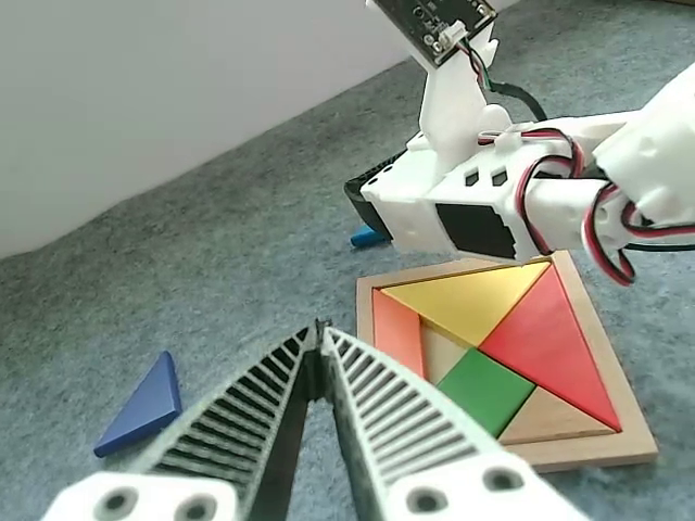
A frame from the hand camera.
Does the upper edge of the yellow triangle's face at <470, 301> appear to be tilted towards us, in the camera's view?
no
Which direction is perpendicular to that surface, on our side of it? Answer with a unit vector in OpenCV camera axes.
[-0.26, -0.68, -0.68]
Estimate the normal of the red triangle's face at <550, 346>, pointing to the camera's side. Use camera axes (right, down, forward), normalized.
[-0.24, -0.69, -0.69]
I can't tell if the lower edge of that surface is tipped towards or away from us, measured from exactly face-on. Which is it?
towards
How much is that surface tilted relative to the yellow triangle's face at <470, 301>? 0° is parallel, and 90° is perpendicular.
1 degree
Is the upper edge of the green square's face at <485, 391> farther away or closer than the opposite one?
farther away
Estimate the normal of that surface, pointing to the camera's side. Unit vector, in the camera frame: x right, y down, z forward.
[-0.25, -0.69, -0.68]
